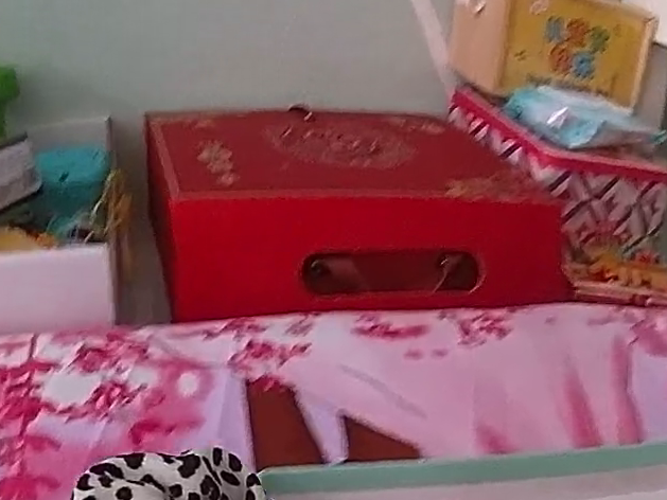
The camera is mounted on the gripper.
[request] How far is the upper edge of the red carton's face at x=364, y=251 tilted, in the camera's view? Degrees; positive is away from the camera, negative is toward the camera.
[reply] -7
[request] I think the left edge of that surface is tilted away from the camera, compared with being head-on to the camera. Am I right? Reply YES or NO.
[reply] NO
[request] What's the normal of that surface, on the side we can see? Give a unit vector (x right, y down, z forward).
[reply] [0.33, 0.11, -0.94]
